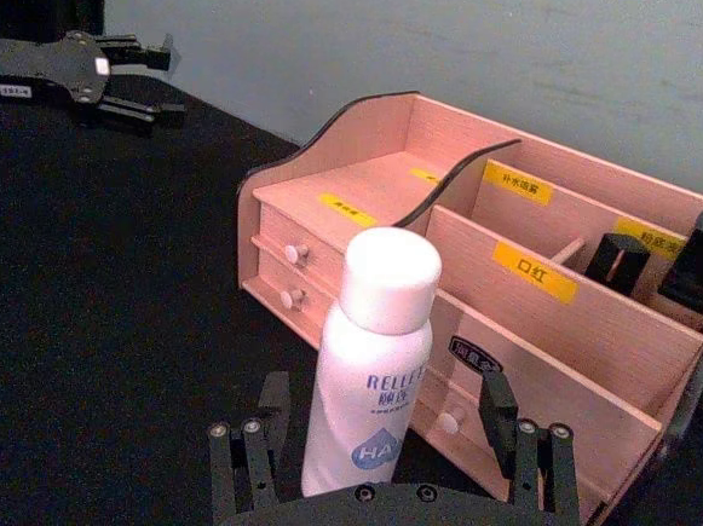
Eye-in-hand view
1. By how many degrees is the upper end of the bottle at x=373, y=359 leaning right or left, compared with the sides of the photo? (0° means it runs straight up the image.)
Right by 14 deg.
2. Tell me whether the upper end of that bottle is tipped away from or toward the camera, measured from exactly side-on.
Toward.
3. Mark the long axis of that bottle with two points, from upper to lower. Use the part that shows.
x=405, y=230 and x=336, y=505
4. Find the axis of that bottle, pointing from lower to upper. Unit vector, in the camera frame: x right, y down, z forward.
(0.17, -0.86, -0.49)
